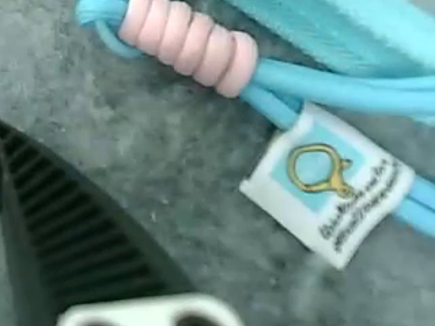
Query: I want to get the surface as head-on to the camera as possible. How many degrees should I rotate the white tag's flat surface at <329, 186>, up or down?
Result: turn it down by 1 degree
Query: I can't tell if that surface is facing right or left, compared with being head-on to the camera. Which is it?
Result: right
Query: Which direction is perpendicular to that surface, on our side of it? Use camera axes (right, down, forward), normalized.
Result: [0.24, -0.04, -0.97]
